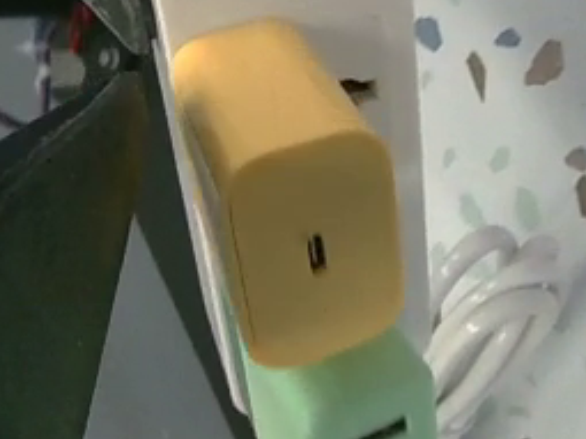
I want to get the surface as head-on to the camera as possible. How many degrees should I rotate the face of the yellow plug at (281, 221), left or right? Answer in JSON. {"turn": "left", "degrees": 17}
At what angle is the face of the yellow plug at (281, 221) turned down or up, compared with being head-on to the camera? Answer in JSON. {"direction": "down", "degrees": 34}
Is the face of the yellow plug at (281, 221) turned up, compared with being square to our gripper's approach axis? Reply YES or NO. YES
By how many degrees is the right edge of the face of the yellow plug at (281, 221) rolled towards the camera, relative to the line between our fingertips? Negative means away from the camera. -20
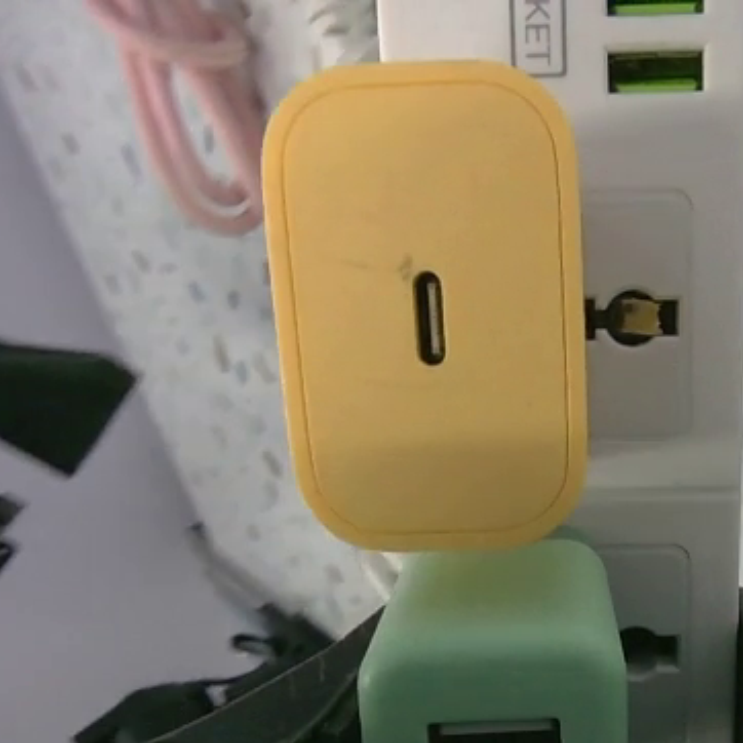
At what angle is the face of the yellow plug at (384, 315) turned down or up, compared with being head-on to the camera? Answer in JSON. {"direction": "down", "degrees": 1}
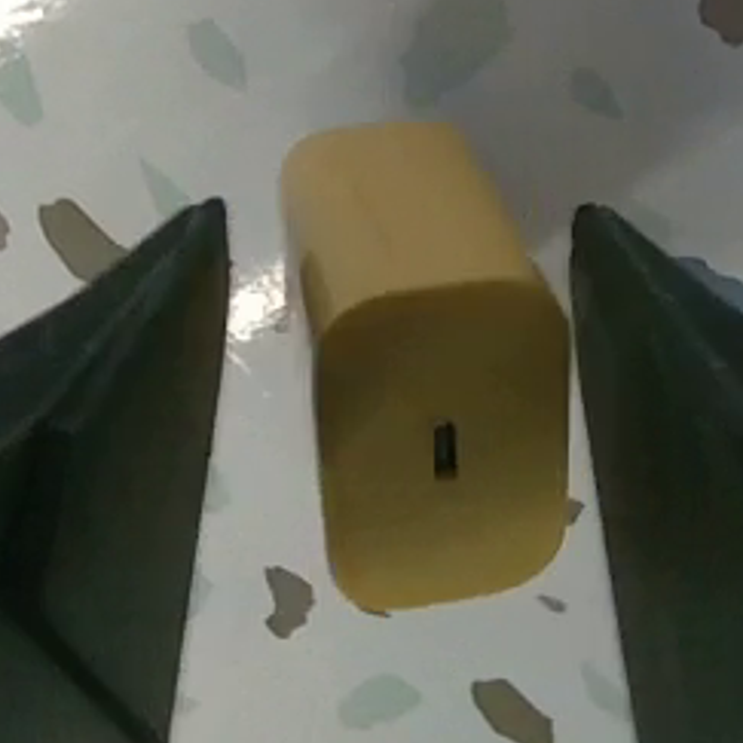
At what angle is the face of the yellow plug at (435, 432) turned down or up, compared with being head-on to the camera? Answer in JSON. {"direction": "down", "degrees": 36}
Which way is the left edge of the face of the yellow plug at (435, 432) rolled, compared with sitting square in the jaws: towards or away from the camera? towards
